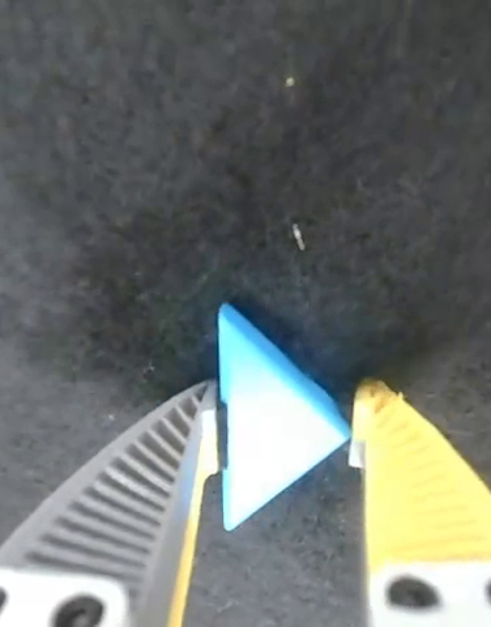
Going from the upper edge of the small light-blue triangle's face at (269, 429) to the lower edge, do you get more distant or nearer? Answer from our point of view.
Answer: More distant.
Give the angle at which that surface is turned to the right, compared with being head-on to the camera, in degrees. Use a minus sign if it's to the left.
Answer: -8
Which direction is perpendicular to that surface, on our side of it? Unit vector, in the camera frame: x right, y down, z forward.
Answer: [-0.15, 0.39, -0.91]
